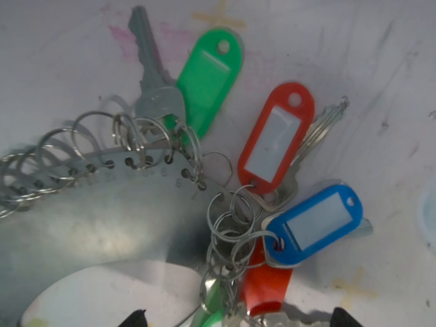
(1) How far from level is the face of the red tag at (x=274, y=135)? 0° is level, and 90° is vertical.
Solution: 1°
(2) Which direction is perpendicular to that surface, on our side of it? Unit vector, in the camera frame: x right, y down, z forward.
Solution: [-0.14, 0.03, -0.99]
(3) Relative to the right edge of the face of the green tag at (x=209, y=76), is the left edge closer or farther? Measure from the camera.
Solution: Farther
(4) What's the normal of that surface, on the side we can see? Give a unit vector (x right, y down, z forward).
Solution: [-0.16, 0.01, -0.99]
